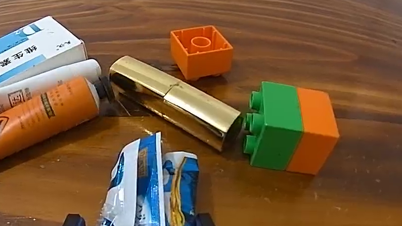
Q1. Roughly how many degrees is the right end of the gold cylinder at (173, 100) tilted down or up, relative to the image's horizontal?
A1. 29° down

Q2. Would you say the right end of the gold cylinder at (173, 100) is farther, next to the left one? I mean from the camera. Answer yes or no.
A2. no

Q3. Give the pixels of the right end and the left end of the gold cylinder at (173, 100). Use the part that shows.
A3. (235, 136) and (110, 66)

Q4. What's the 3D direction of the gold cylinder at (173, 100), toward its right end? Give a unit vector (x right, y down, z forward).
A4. [0.81, 0.46, -0.36]

